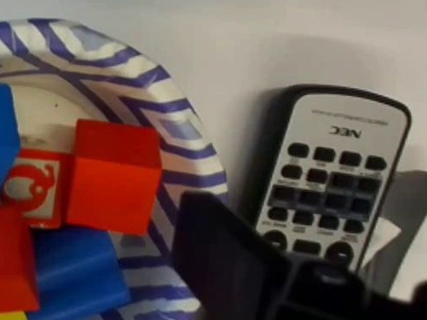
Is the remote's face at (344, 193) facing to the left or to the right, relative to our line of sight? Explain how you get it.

Normal (right, down, forward): (0.43, 0.20, -0.88)
Result: right

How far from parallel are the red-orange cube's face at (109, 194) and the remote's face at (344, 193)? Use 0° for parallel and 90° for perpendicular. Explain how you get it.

Normal (right, down, forward): (0.20, 0.37, -0.90)
Other normal: (0.43, 0.20, -0.88)
Result: 16 degrees

